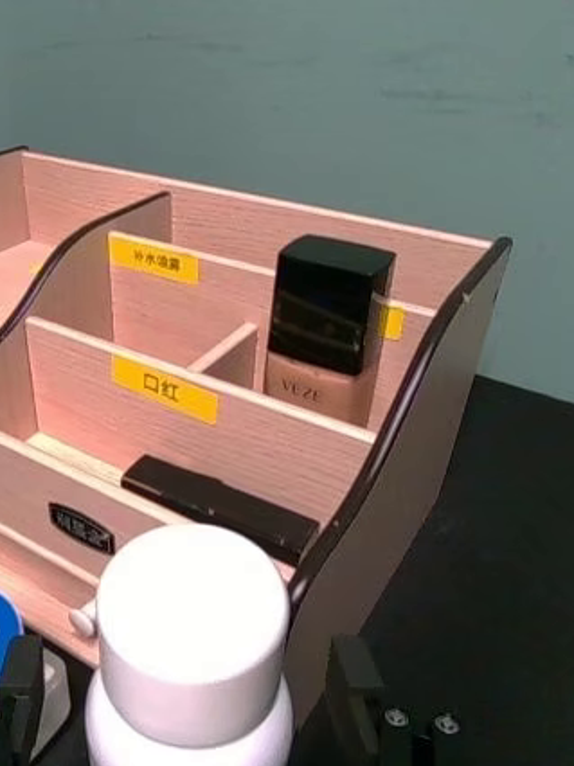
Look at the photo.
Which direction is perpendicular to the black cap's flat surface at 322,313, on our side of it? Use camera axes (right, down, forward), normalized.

(-0.39, 0.44, -0.81)

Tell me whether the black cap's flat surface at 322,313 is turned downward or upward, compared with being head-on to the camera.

Down.

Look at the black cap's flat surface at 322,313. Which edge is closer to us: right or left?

Right.

